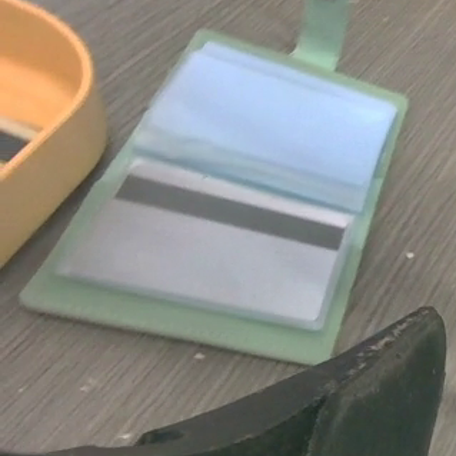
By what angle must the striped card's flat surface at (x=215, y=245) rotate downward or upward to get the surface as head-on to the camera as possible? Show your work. Normal (right, down, forward): x=-0.05, y=-0.52, z=-0.85
Result: turn it down by 30°
